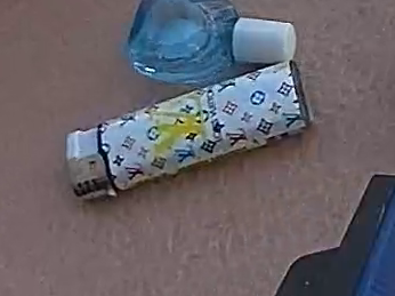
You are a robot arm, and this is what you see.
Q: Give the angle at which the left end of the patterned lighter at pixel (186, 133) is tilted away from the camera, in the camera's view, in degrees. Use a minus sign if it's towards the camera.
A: 20
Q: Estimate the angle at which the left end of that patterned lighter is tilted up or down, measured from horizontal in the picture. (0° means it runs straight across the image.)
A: Down by 19 degrees.
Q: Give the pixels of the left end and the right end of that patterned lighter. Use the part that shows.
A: (68, 174) and (305, 91)
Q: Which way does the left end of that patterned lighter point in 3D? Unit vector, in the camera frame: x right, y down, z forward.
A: [-0.89, 0.31, 0.32]
